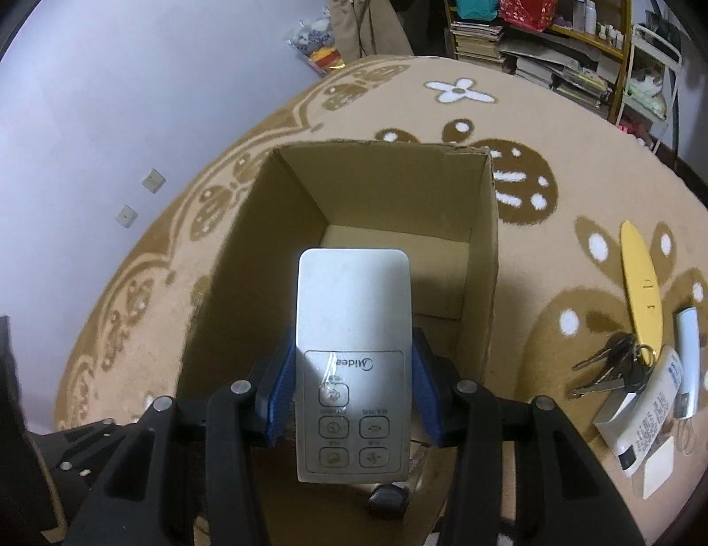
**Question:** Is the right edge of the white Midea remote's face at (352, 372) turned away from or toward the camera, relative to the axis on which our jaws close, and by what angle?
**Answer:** 0 degrees

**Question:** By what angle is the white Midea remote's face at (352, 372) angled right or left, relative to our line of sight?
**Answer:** 0 degrees

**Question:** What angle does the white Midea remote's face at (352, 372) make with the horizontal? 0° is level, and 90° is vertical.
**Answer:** 18 degrees

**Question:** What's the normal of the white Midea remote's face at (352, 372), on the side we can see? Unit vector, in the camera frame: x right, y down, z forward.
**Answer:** (0.01, -0.26, -0.96)

